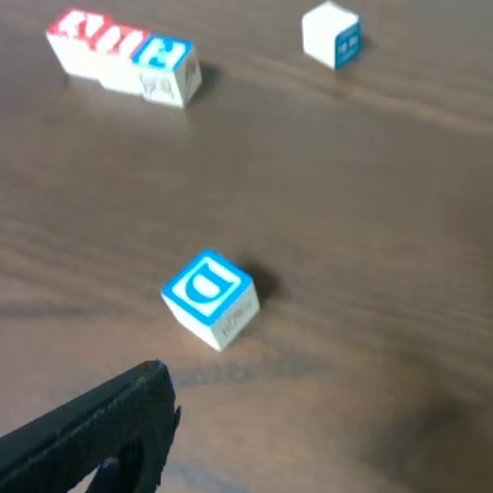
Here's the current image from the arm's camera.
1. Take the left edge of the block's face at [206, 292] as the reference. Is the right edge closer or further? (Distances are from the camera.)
Closer.
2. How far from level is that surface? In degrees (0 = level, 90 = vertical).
1°.
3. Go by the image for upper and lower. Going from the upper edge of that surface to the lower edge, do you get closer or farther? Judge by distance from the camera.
Closer.
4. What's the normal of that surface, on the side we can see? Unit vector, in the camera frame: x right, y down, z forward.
x=-0.14, y=-0.54, z=-0.83
